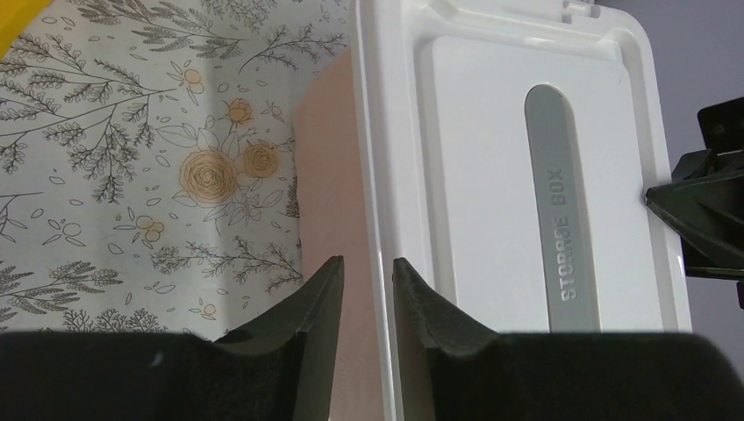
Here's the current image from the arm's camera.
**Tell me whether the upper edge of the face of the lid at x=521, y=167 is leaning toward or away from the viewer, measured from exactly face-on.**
Away from the viewer.

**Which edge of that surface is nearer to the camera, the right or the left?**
The left edge.

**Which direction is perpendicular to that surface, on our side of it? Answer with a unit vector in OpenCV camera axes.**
x=0.38, y=-0.13, z=-0.92

